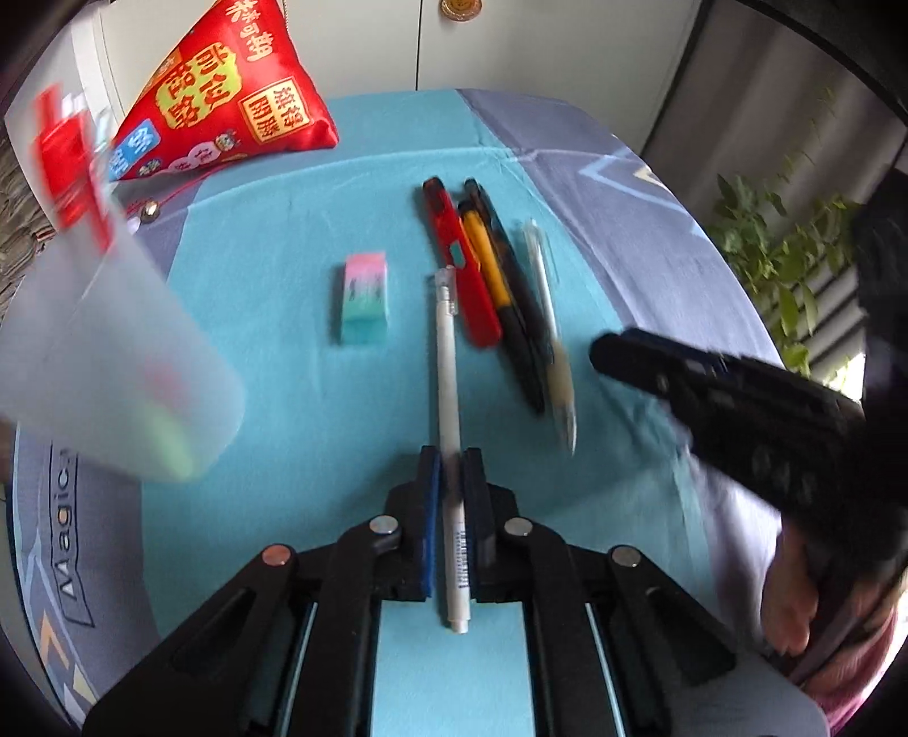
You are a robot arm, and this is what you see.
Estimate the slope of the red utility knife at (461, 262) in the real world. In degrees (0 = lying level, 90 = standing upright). 1 deg
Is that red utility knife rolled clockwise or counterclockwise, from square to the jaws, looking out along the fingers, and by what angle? 19 deg counterclockwise
